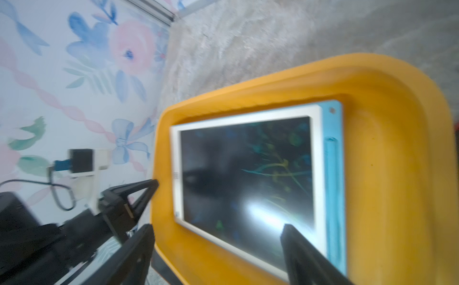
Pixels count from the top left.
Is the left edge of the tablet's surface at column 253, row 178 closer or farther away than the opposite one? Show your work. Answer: Normal (right, down, forward): (-0.61, 0.05, -0.79)
Result: Farther away
